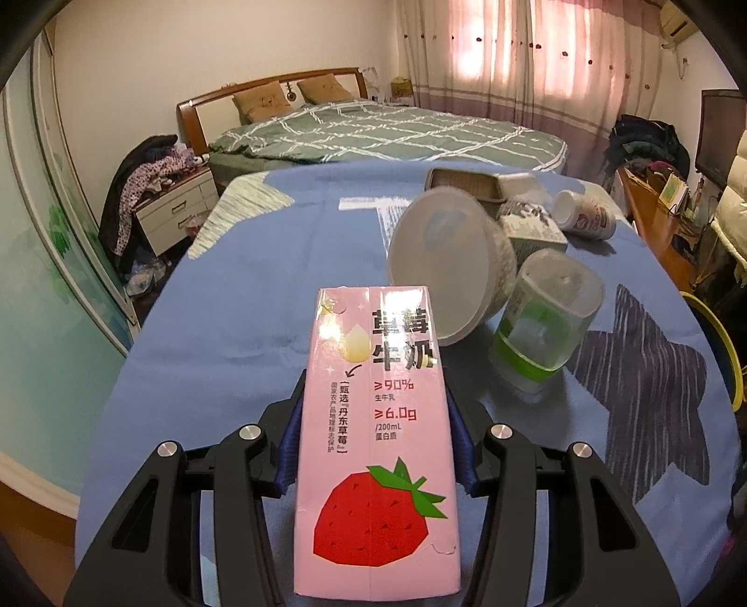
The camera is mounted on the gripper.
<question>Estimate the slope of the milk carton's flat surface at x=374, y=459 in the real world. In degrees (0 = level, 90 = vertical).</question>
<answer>1 deg</answer>
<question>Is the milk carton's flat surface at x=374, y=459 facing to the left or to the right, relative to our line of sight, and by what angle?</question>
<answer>Left by 3 deg</answer>
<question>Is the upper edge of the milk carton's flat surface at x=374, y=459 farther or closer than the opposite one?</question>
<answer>Farther</answer>
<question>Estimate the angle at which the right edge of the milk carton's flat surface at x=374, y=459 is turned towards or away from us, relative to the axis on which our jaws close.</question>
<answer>Towards by 5 deg</answer>
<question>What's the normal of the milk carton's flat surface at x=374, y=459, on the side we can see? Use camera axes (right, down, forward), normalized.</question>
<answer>(-0.06, -0.69, -0.73)</answer>
